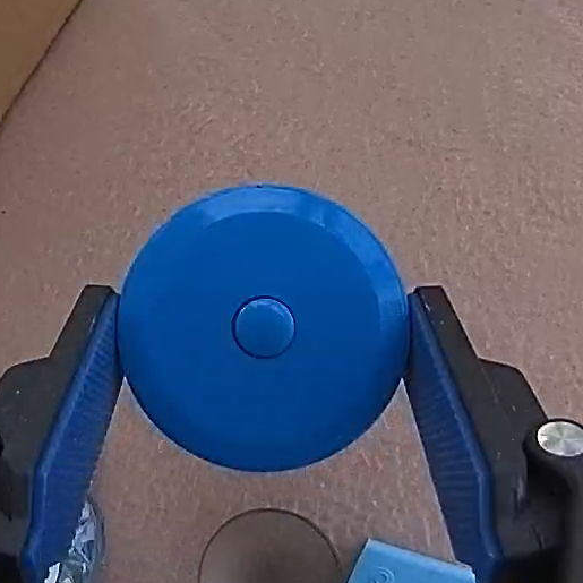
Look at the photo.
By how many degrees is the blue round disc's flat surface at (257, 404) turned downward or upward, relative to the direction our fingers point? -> Up by 25 degrees
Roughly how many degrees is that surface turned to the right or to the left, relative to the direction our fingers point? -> Left by 3 degrees
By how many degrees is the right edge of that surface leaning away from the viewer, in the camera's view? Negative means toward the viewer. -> -2
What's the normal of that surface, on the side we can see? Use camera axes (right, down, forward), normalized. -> (0.01, 0.06, -1.00)
